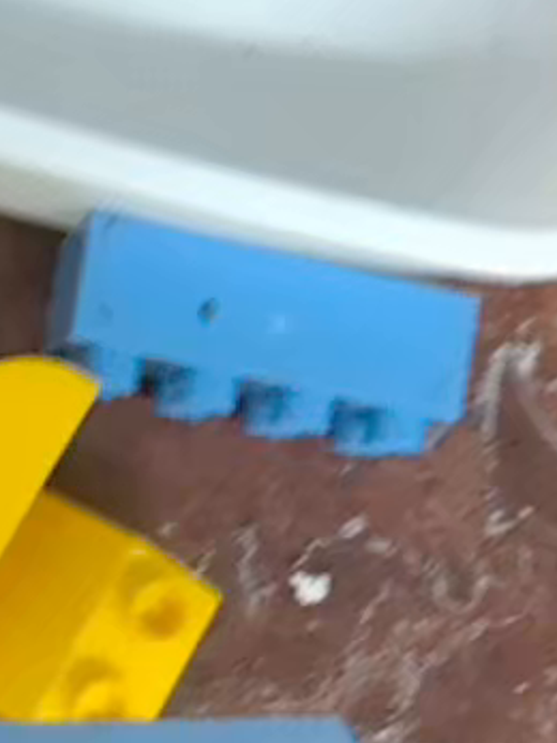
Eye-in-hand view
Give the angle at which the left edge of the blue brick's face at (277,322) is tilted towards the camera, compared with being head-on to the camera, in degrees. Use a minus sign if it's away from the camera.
17
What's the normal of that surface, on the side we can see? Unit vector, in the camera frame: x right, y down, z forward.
(0.30, -0.04, -0.95)
